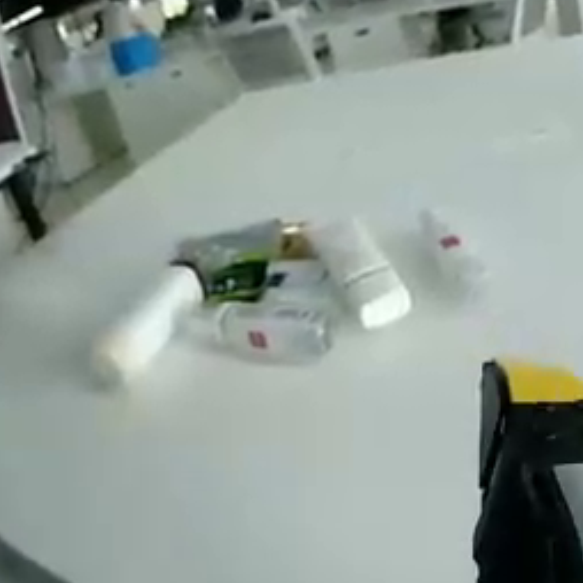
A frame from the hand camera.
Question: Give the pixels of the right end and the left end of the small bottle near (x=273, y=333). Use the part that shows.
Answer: (x=332, y=339) and (x=215, y=325)

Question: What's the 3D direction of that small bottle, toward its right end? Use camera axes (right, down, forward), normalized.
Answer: x=0.89, y=0.07, z=-0.46

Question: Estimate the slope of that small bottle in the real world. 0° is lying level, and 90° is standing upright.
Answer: 0°

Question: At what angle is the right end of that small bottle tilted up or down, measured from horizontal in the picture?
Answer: Down by 7°

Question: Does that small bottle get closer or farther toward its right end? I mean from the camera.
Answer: Closer

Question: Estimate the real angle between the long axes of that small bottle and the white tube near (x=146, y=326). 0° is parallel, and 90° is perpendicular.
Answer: 89°

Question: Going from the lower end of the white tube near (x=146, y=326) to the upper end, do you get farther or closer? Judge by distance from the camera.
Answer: Farther

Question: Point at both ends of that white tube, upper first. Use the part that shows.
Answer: (x=194, y=271) and (x=99, y=379)

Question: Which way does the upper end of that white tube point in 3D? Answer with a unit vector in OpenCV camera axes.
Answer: x=0.37, y=-0.64, z=0.67

